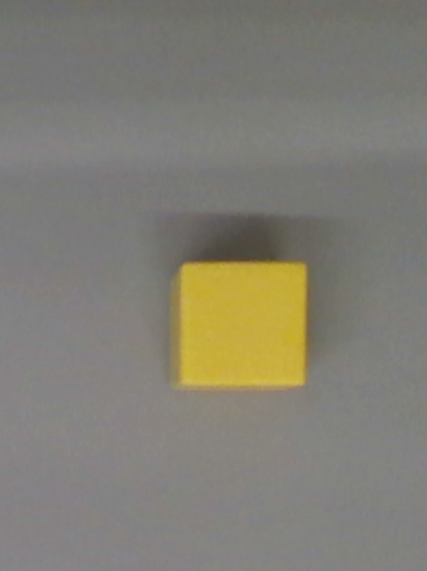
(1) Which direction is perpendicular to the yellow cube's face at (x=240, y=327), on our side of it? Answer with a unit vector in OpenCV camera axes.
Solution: (0.13, -0.06, -0.99)
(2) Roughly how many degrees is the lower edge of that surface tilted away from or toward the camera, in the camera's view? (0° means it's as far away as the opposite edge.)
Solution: Toward by 2°.
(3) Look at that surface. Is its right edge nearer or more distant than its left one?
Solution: More distant.
